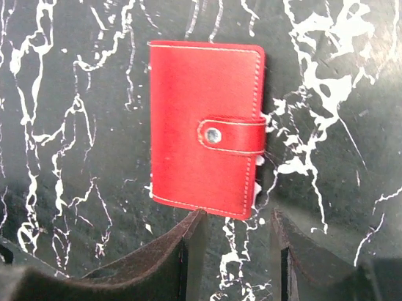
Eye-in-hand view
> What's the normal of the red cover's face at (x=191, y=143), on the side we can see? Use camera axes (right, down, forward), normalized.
(-0.46, 0.18, -0.87)
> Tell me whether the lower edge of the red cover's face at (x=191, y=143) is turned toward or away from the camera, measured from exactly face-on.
Away.
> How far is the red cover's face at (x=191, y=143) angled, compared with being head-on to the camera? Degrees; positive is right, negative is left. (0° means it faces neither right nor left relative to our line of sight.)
-29
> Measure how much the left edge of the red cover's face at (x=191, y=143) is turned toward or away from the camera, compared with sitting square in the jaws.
Away by 19°.
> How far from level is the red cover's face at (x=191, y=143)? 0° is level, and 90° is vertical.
2°.
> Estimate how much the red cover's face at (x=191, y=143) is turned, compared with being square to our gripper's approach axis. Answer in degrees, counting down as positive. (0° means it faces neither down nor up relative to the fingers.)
-34
